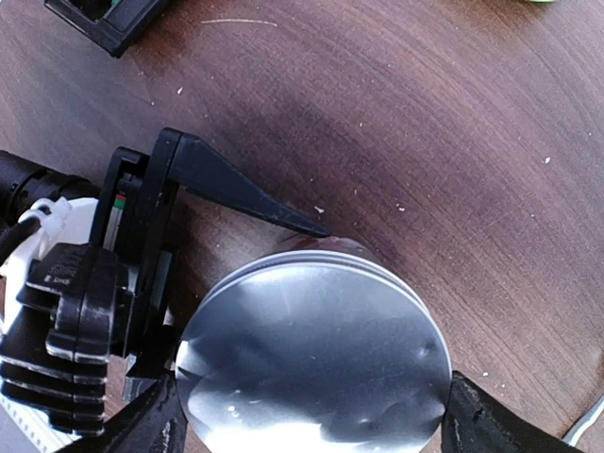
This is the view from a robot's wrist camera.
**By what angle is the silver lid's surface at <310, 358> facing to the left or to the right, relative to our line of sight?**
0°.

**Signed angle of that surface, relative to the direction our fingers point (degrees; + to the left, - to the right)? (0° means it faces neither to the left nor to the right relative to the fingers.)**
0

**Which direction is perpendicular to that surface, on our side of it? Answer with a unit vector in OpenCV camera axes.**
(-0.03, 0.05, -1.00)

